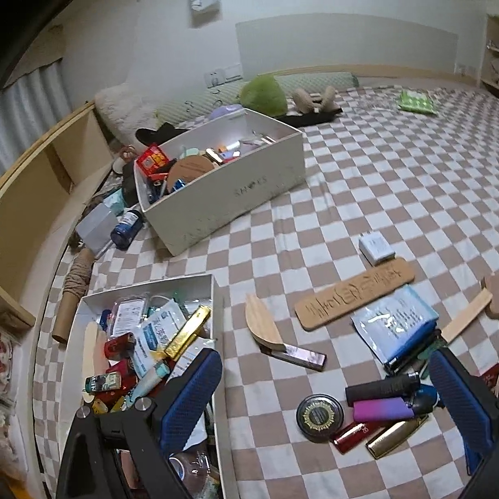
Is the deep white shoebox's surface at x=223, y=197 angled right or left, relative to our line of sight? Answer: Right.
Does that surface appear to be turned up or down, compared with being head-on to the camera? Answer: Down.
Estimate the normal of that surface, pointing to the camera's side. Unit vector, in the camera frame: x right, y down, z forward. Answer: x=0.46, y=0.58, z=-0.67
